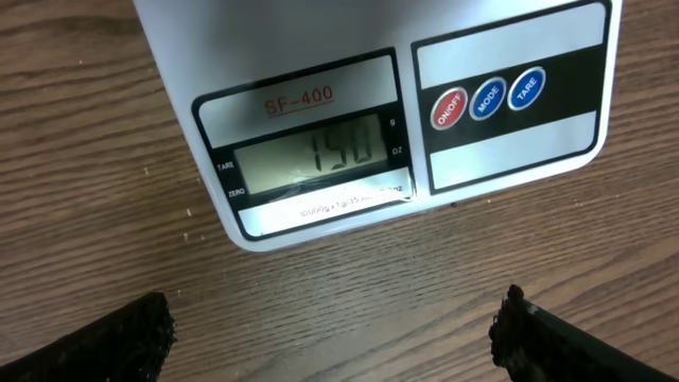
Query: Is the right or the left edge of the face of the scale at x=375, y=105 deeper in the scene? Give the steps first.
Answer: Normal (right, down, forward): (0.12, 0.40, -0.91)
Result: right
